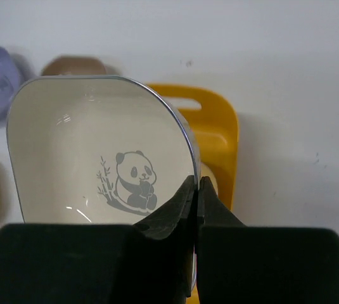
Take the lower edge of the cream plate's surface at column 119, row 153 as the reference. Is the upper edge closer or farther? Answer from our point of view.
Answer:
Closer
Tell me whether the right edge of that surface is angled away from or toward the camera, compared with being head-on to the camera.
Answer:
Toward the camera
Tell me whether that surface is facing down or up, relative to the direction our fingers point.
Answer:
Up
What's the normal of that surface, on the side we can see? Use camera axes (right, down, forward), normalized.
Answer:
(-0.40, 0.23, -0.89)
